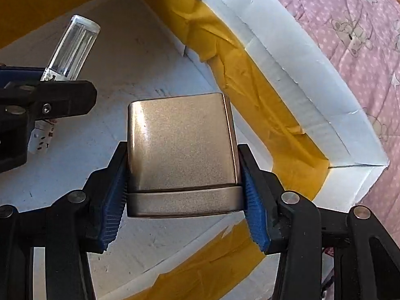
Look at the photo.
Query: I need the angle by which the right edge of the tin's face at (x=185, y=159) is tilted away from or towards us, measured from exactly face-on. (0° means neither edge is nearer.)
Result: Towards by 6 degrees
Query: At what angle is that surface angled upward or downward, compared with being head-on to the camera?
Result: Up by 10 degrees
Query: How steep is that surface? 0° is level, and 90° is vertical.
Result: 15 degrees
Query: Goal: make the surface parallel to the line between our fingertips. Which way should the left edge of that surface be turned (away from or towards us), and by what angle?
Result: Turn it towards us by 6 degrees
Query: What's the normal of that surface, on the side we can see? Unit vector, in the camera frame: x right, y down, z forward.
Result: [-0.04, -0.21, -0.98]
